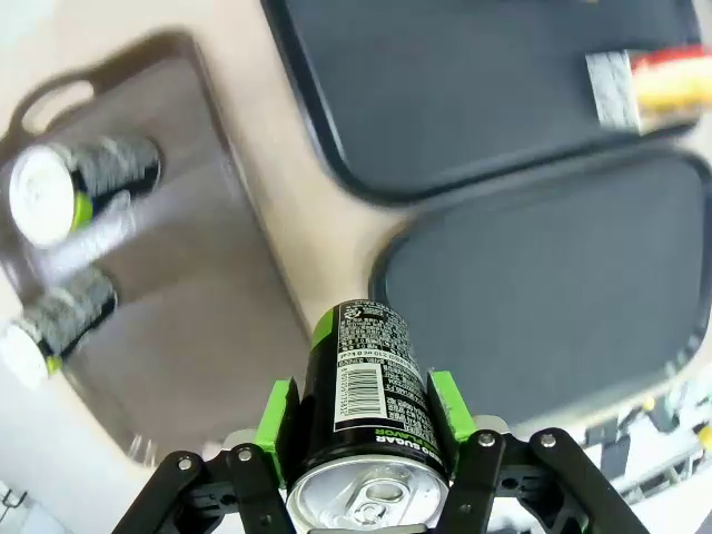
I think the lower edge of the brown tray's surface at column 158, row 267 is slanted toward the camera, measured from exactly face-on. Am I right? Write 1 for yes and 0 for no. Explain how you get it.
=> Normal (right, down, forward): x=-0.01, y=0.41, z=-0.91
Result: 0
